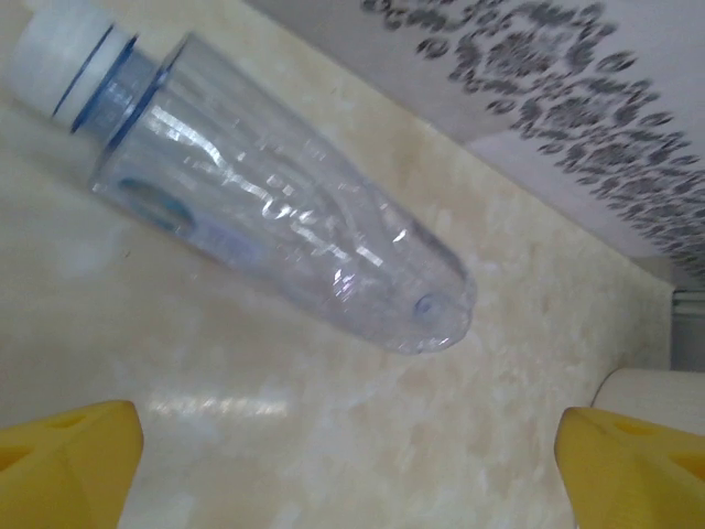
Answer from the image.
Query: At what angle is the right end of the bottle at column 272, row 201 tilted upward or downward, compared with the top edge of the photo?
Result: Down by 34 deg.
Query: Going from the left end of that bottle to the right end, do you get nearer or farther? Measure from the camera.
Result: Farther.
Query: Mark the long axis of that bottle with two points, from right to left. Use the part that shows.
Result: column 466, row 332 and column 23, row 32
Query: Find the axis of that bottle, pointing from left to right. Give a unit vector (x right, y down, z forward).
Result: [0.69, 0.46, 0.56]
